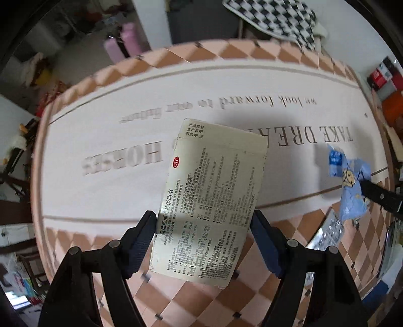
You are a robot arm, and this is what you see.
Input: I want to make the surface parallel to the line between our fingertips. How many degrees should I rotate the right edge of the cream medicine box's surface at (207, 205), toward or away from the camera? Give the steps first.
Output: Normal (right, down, forward): x=-0.03, y=-0.12, z=-0.99
Line between the fingertips: x=1.00, y=0.01, z=0.00
Result: turn it 2 degrees away from the camera
